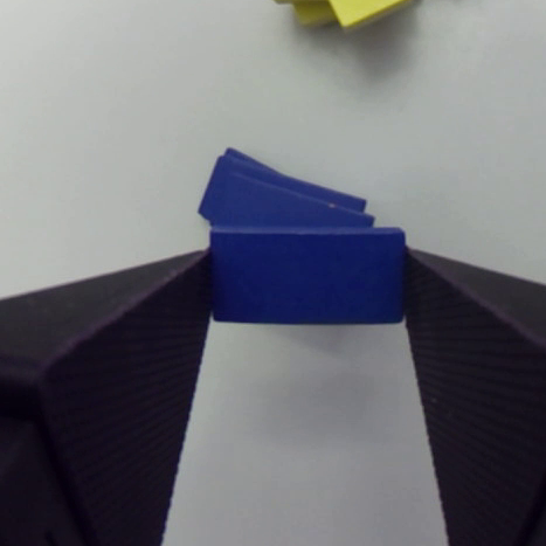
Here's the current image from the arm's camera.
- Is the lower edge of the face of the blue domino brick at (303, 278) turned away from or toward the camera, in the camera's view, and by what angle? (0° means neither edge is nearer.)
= 10 degrees away from the camera
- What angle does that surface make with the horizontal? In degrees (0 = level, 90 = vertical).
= 11 degrees
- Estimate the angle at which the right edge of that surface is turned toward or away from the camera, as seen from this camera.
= 3 degrees toward the camera
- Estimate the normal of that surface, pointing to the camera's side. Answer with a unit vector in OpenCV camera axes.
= (-0.10, 0.17, -0.98)
